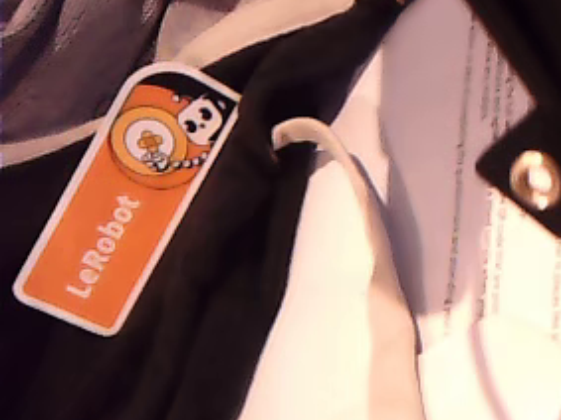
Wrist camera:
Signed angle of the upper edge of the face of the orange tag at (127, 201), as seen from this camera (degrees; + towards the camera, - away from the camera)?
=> 1
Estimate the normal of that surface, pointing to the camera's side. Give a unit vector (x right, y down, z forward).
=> [0.01, 0.01, -1.00]
